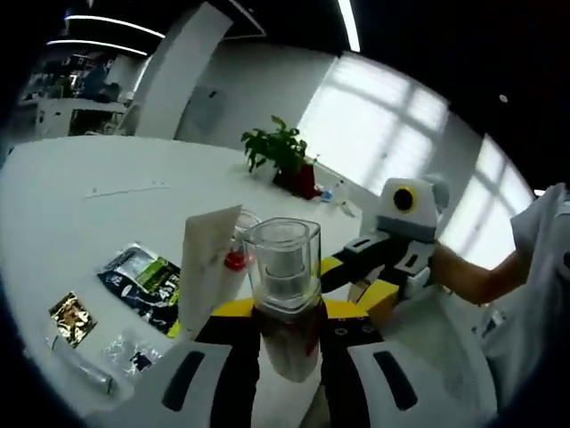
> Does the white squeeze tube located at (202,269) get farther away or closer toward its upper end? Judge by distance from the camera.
closer
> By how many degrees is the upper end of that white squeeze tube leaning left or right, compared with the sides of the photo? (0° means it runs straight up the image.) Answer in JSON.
{"direction": "right", "degrees": 12}
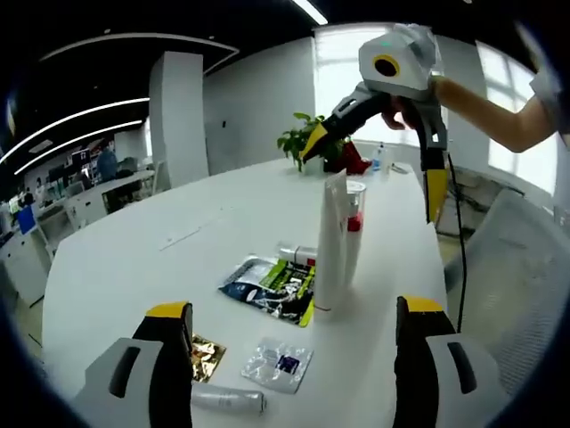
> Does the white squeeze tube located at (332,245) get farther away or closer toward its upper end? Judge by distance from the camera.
closer
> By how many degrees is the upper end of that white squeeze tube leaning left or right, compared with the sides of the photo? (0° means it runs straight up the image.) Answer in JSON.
{"direction": "right", "degrees": 5}
